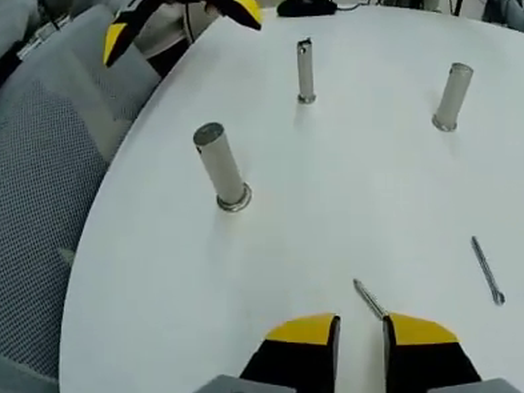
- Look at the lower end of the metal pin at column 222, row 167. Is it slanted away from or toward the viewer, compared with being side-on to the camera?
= Away from the viewer.
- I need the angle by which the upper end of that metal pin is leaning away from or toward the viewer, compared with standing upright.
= Toward the viewer by 1°.
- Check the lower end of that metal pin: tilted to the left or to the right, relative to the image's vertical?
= To the right.
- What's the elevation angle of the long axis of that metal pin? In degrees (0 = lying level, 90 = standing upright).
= 89°.
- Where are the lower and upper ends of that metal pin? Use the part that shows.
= column 240, row 210 and column 206, row 124
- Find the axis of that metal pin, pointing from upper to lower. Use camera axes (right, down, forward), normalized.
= x=0.18, y=0.58, z=0.79
